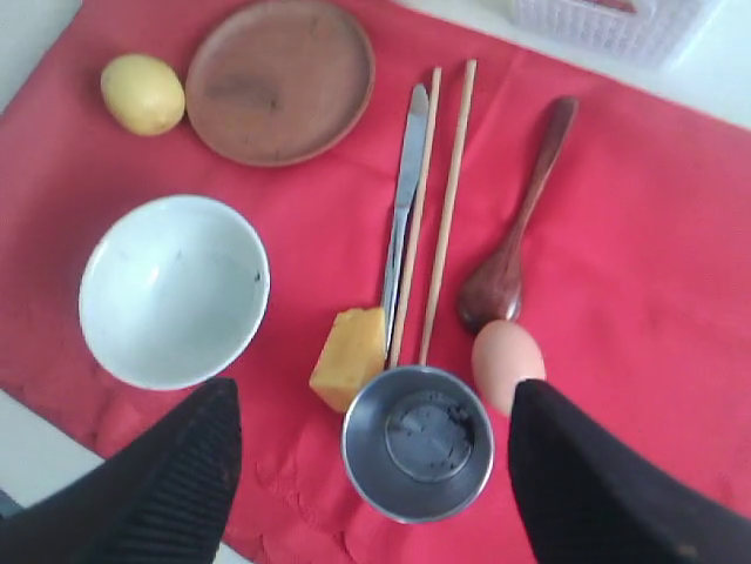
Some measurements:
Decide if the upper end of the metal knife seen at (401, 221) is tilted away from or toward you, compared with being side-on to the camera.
Away.
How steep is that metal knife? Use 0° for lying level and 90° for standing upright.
2 degrees.
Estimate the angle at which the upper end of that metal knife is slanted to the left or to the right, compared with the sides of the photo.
Right by 9 degrees.
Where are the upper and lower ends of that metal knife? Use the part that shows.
(422, 85) and (381, 353)
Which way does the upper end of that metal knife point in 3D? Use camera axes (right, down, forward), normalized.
x=0.15, y=-0.96, z=0.21
